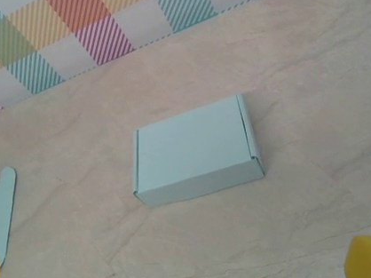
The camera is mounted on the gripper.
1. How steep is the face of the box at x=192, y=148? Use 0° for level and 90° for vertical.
1°
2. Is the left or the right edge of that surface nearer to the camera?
right
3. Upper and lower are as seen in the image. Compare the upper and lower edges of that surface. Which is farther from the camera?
upper
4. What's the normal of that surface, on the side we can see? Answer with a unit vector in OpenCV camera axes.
[-0.39, -0.54, -0.75]
